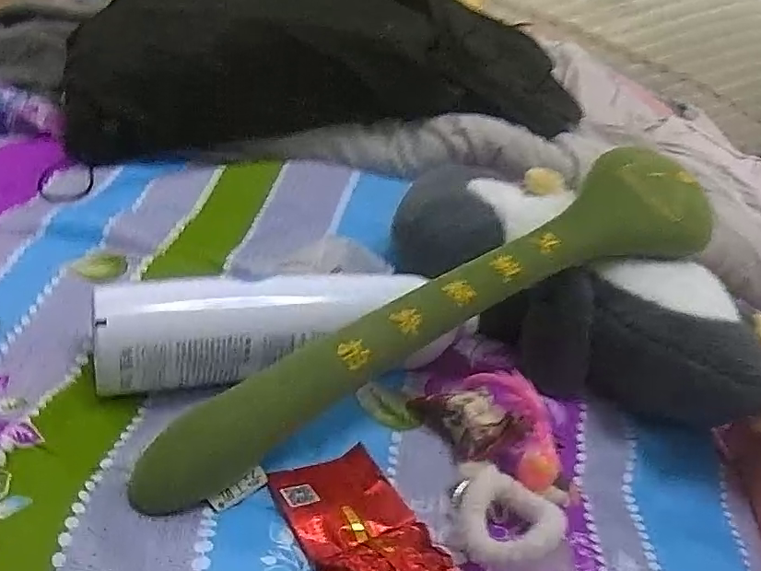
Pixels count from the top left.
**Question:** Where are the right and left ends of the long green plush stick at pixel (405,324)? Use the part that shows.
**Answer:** (695,178) and (131,504)

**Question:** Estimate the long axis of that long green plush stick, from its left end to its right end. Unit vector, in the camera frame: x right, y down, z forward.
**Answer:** (0.76, -0.41, 0.51)

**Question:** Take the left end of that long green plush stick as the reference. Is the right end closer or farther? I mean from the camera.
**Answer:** Farther.

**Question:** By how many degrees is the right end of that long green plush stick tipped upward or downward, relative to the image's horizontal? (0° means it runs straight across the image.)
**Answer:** Upward by 30 degrees.

